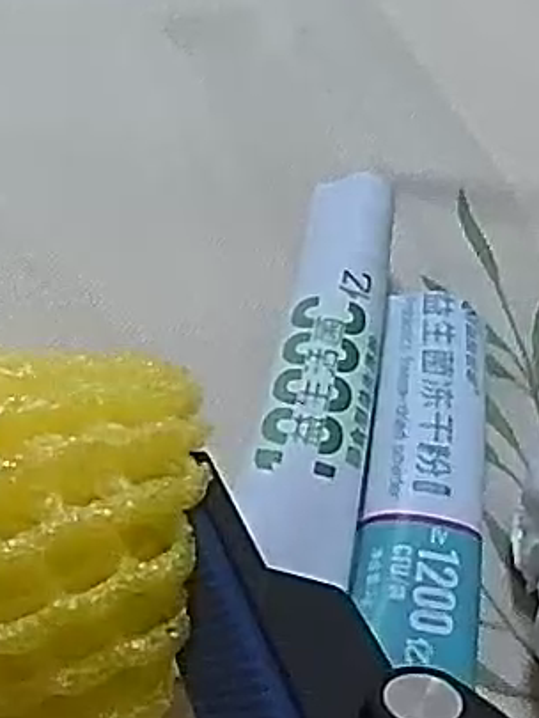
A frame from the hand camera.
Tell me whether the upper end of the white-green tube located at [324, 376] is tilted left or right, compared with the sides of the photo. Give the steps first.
Ends: upper [352, 172]; lower [286, 579]
Result: Right.
